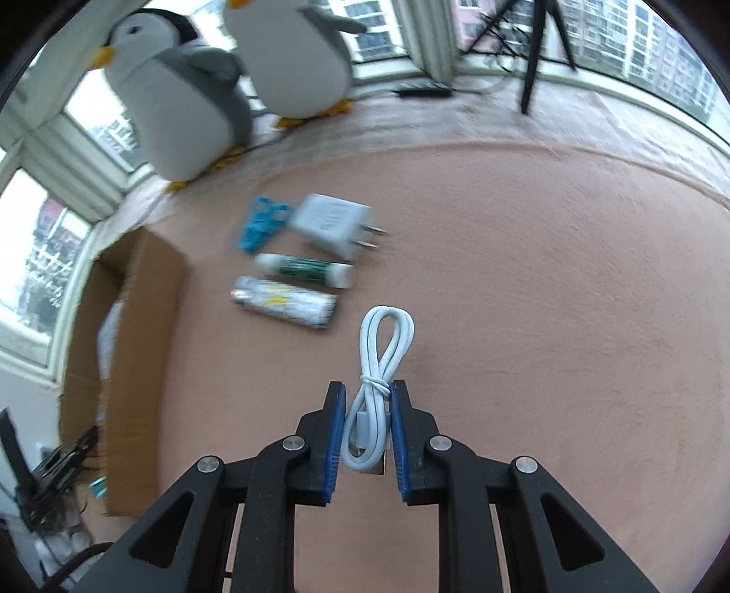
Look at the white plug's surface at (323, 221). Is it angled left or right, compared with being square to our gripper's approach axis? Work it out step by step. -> Normal (right, down, forward): (-0.27, -0.40, -0.88)
Fingers: (0.00, -0.19, 0.98)
Result: left
